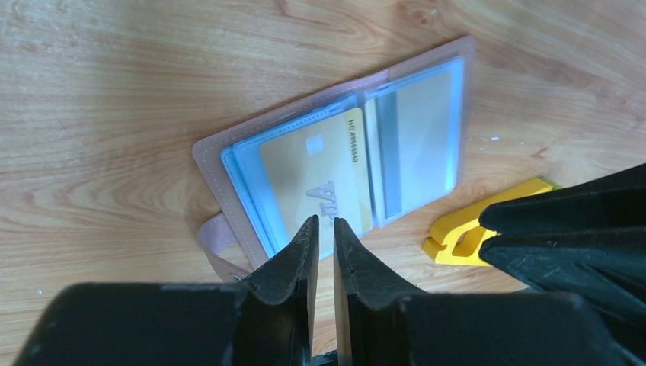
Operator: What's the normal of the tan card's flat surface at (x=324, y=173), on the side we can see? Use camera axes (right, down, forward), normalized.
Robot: x=0.42, y=0.51, z=-0.75
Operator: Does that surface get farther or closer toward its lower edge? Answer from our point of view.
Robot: Farther.
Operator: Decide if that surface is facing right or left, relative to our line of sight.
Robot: Right.
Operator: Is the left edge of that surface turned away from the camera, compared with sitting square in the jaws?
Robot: No.
